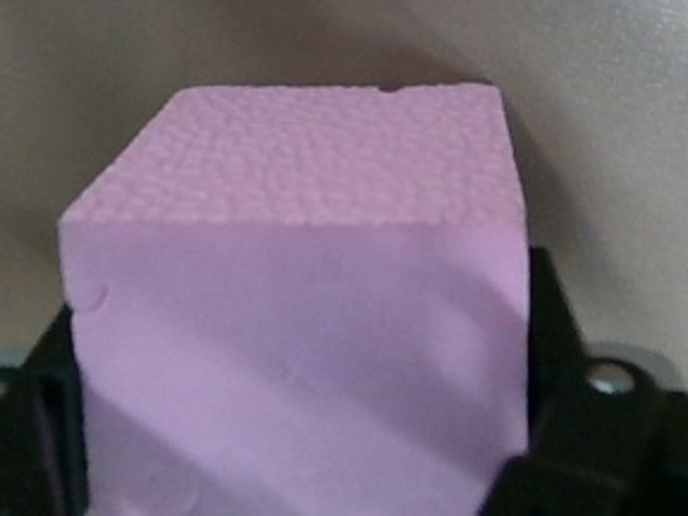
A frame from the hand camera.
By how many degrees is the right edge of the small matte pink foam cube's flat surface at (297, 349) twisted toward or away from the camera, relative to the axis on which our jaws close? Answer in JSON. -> {"direction": "toward", "degrees": 3}
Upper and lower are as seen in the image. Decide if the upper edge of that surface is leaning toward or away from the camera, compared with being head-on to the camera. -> toward
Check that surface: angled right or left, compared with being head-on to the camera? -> left
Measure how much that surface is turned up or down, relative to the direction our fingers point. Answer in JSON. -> {"direction": "none", "degrees": 0}
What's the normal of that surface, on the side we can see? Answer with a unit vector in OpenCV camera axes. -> x=-0.08, y=0.42, z=-0.90
